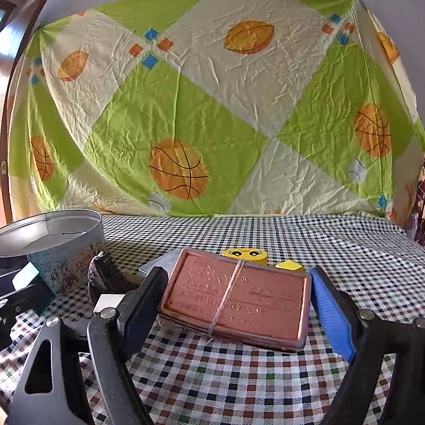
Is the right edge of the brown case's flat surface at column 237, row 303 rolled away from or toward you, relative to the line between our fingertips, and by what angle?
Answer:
0°
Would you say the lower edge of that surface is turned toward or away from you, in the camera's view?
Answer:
Toward
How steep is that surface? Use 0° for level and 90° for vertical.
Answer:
32°
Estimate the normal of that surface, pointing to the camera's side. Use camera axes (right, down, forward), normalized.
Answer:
[-0.08, -0.69, -0.72]
